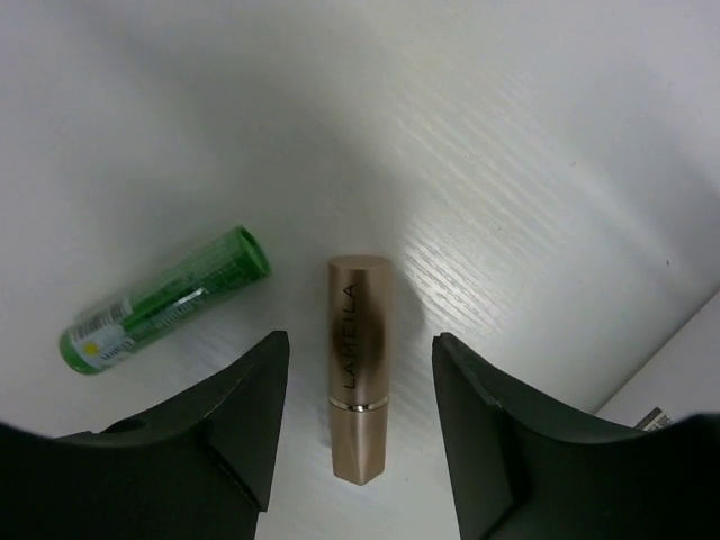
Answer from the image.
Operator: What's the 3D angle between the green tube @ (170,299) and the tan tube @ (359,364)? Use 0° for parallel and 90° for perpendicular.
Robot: 57 degrees
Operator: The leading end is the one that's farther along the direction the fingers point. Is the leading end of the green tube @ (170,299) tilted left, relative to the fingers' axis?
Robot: No
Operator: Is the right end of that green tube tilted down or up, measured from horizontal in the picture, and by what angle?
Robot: Up by 32 degrees
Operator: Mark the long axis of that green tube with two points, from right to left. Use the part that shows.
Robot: (257,244) and (68,364)
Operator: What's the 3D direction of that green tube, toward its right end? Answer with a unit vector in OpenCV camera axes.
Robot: [0.85, -0.53, -0.04]
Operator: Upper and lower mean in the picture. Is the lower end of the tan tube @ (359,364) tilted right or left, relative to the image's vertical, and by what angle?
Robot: Left by 2 degrees
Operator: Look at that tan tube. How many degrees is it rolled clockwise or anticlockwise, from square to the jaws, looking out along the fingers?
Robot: Clockwise by 2 degrees
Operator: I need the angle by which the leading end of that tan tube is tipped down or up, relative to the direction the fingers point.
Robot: Up by 56 degrees
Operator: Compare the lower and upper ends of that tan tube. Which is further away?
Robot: Lower
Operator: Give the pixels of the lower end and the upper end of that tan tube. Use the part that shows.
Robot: (356,484) and (362,255)
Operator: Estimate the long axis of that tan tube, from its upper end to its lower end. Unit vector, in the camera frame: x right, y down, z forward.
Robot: [-0.03, 0.97, 0.24]
